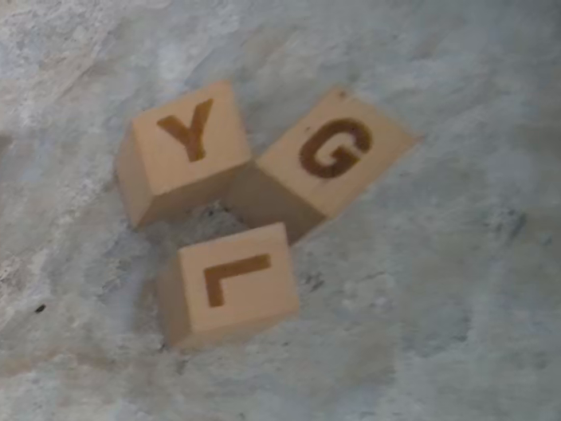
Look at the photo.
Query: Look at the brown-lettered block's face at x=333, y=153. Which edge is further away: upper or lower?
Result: Upper.
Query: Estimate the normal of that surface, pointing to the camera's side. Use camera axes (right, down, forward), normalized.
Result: x=0.32, y=-0.35, z=-0.88
